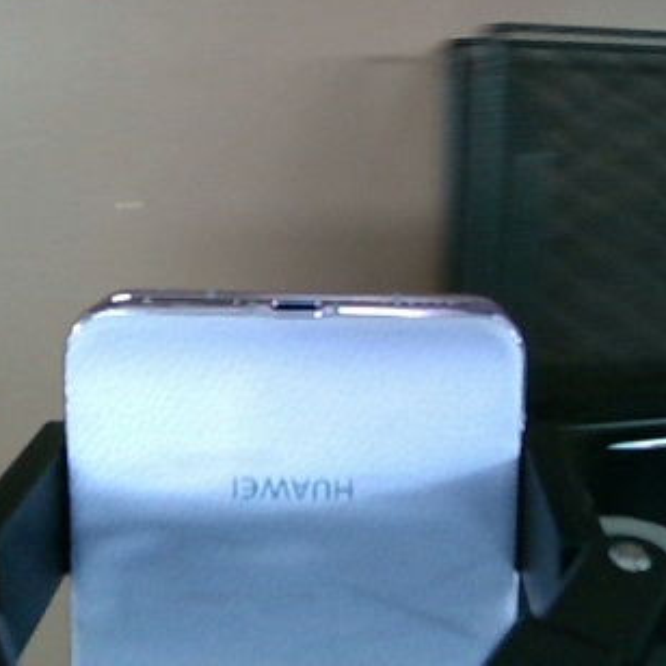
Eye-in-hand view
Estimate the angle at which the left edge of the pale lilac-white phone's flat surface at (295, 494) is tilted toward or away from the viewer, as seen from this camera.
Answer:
5 degrees away from the viewer
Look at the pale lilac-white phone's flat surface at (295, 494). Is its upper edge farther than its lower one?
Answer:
no
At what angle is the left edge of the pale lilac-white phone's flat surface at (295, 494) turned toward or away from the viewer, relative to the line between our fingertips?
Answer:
1 degree away from the viewer
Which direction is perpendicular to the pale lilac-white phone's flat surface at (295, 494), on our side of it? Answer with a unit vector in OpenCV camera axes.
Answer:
x=-0.04, y=0.26, z=-0.96
